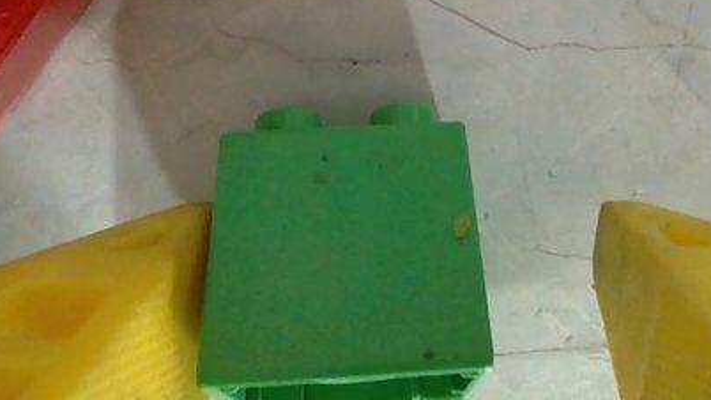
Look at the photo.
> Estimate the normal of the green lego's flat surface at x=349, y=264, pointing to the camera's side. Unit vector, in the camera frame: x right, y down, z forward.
[-0.07, -0.25, -0.97]
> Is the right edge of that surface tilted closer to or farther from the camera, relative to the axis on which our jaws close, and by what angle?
0 deg
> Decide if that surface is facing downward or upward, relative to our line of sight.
Upward
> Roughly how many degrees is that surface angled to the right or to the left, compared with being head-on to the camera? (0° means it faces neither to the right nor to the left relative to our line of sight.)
To the left by 5 deg
